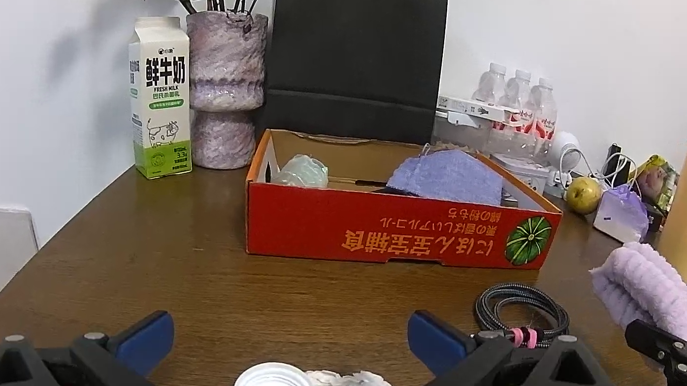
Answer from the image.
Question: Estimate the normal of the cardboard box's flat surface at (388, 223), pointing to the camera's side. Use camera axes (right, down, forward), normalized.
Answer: [0.11, 0.41, -0.91]

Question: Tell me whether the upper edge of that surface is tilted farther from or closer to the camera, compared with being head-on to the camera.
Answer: Closer to the camera.

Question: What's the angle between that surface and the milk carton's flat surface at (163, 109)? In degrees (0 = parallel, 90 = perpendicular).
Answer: 38 deg.

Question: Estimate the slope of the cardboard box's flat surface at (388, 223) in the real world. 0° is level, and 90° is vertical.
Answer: 87 deg.

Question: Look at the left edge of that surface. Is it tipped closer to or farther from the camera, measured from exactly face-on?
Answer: Closer to the camera.

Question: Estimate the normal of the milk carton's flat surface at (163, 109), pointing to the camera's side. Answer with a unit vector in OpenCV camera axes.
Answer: [0.70, 0.32, -0.64]

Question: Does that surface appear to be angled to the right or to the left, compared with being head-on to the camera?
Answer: To the right.

